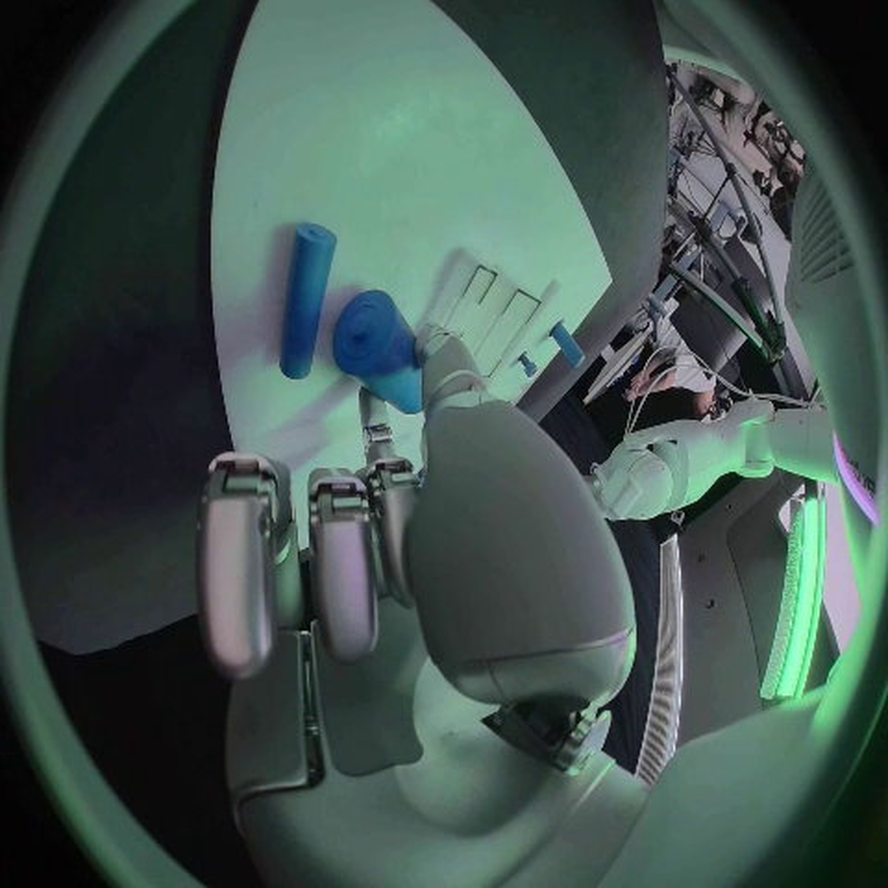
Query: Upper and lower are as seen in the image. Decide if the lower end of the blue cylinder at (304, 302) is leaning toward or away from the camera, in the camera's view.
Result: away
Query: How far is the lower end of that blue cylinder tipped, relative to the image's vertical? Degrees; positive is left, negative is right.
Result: 9
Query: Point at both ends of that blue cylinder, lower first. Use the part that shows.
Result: (294, 378) and (319, 226)
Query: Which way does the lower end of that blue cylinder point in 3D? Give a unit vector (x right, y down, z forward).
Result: [-0.49, 0.58, 0.64]
